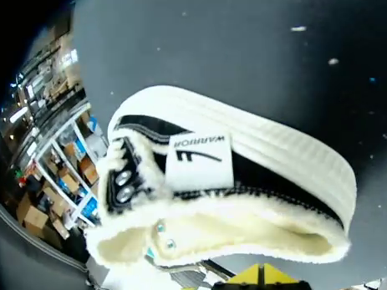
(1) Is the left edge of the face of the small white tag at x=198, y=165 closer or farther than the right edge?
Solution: farther
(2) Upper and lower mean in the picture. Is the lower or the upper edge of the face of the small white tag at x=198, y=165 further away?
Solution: the upper edge
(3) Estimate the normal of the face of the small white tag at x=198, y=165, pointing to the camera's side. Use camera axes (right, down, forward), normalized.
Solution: (-0.25, -0.51, -0.82)
